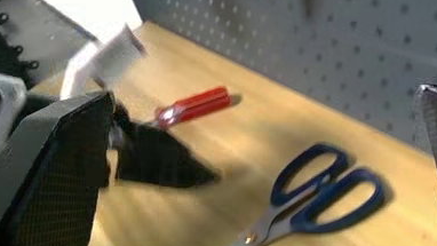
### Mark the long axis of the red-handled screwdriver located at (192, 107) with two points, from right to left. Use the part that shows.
(230, 93) and (153, 122)

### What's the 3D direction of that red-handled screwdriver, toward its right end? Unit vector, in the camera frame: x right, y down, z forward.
[0.94, -0.34, -0.04]

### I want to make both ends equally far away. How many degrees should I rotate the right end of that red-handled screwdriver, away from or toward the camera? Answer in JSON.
{"turn": "away", "degrees": 5}

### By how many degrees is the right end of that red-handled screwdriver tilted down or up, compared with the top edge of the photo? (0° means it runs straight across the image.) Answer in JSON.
{"direction": "up", "degrees": 20}

